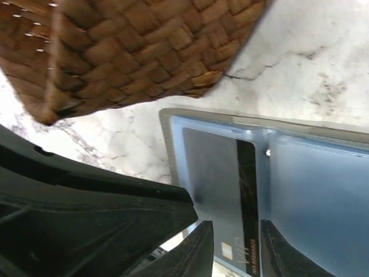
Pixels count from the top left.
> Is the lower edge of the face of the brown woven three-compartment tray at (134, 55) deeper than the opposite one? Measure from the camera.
Yes
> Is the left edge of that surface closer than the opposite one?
Yes
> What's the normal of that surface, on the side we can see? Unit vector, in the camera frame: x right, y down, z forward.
(0.52, 0.79, -0.32)
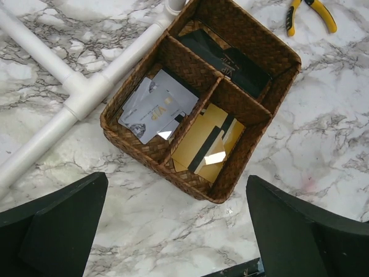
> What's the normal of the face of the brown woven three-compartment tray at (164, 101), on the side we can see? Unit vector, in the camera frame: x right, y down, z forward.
(0.22, -0.16, -0.96)
